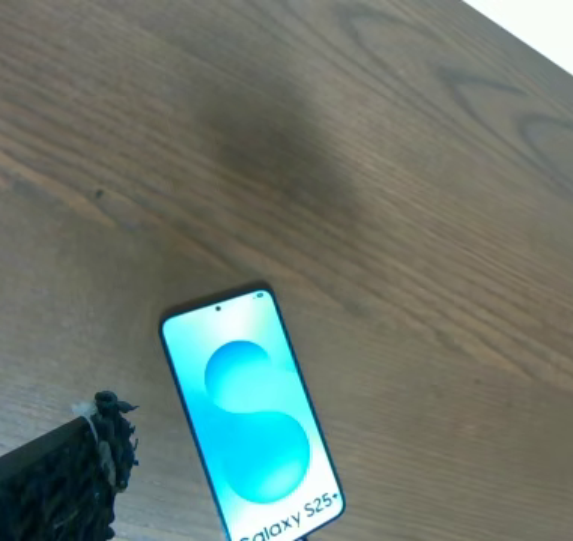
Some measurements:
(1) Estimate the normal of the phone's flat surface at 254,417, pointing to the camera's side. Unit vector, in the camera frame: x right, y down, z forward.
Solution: (0.27, -0.21, -0.94)
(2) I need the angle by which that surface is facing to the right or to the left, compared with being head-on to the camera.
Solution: 12° right.
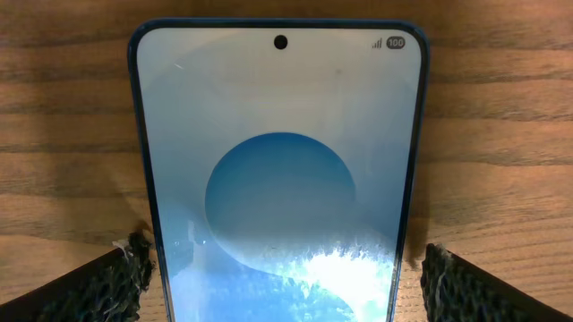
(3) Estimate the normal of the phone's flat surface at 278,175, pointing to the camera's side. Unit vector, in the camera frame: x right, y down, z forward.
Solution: (0.03, 0.32, -0.95)
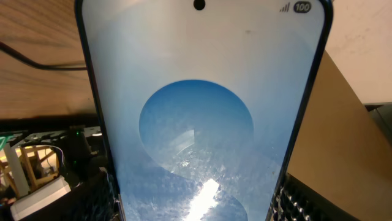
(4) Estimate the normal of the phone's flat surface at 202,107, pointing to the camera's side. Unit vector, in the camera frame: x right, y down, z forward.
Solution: (-0.05, 0.40, -0.92)
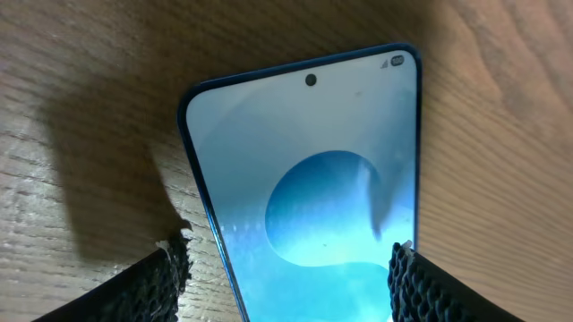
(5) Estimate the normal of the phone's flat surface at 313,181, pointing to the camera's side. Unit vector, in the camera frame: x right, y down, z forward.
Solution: (0.29, 0.34, -0.89)
